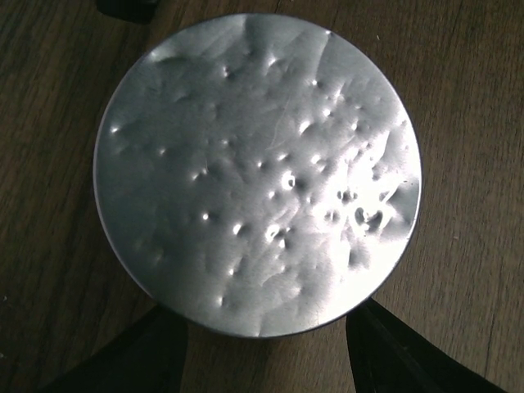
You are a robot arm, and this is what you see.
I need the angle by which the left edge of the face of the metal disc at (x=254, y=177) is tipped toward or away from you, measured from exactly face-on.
toward by 2°
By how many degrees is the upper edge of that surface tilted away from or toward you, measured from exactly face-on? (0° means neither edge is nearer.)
away by 10°
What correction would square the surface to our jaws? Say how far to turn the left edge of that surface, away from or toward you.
turn it away from me by 4°
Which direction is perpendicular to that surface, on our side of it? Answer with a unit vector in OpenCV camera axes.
(0.05, -0.12, -0.99)
